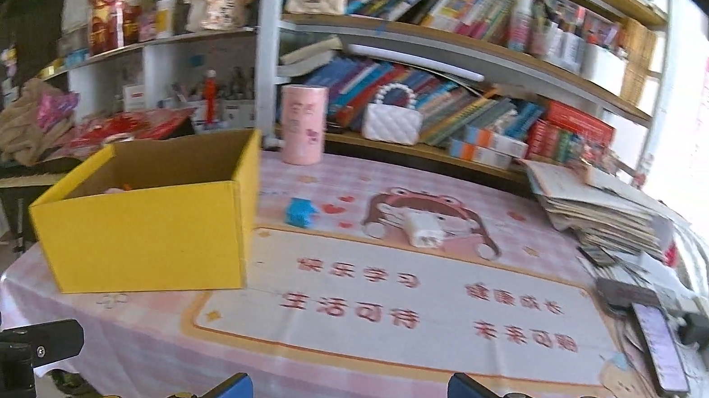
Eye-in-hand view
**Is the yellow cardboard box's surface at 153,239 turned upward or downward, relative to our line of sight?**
down

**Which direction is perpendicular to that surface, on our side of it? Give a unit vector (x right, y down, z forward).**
[0.17, 0.43, -0.89]

